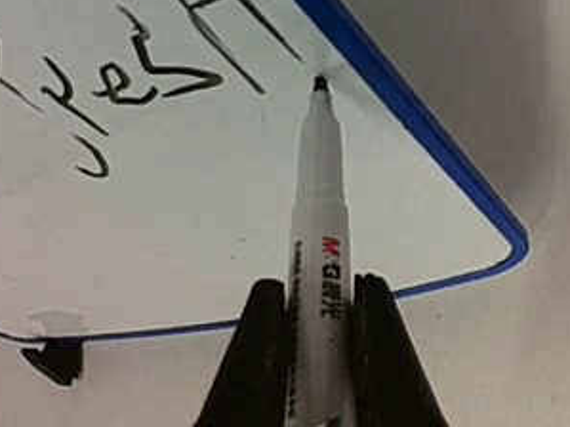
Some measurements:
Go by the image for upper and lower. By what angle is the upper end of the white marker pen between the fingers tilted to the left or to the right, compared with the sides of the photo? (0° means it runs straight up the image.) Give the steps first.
Ends: upper x=322, y=77; lower x=315, y=426
Result: Right by 1 degree
